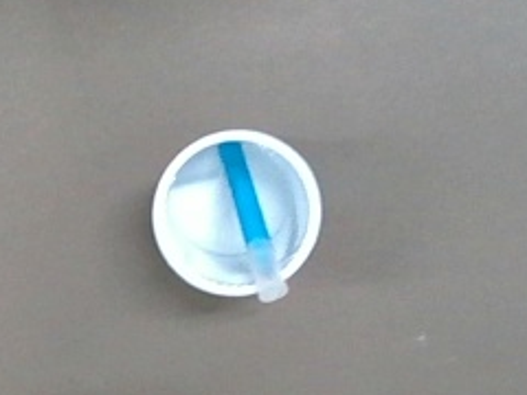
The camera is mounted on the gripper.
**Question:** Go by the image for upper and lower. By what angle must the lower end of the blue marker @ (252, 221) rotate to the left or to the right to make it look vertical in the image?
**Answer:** turn it left by 16 deg

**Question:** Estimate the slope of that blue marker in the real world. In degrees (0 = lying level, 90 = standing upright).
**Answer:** 52 deg

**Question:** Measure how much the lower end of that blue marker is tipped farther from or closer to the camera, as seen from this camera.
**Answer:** closer by 46 deg

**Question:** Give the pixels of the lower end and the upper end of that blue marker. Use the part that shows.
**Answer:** (275, 300) and (229, 141)

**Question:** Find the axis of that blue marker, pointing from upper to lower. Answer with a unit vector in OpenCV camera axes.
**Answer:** [0.21, 0.65, -0.73]

